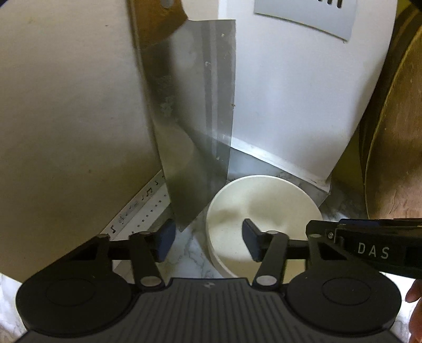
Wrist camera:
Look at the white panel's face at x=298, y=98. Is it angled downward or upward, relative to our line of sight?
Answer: Down.
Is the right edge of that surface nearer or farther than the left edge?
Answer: Nearer.
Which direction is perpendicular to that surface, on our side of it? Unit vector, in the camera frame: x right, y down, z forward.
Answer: [-0.50, 0.63, -0.59]
